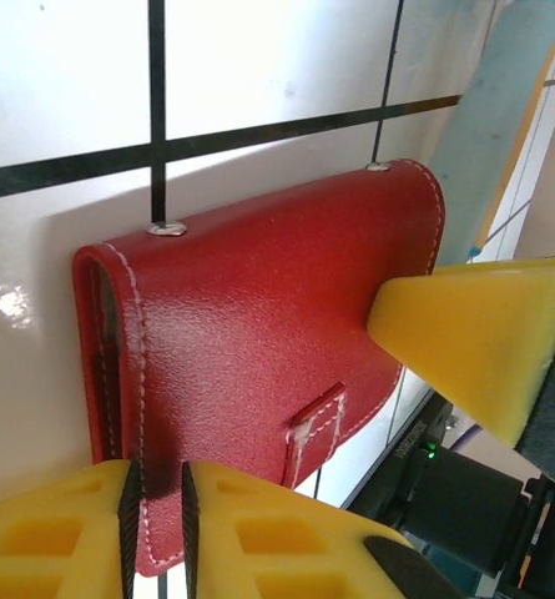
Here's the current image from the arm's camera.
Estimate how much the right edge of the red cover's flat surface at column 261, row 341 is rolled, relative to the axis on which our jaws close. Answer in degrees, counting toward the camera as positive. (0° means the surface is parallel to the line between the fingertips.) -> -39
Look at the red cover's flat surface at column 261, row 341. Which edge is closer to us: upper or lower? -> The upper edge.
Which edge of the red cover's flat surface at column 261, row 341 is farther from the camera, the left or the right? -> The right edge.
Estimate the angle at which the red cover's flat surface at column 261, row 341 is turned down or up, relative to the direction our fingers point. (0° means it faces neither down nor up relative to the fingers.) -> Up by 5 degrees.
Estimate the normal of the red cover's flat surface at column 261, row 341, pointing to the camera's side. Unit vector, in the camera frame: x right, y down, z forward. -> (0.78, 0.27, -0.56)
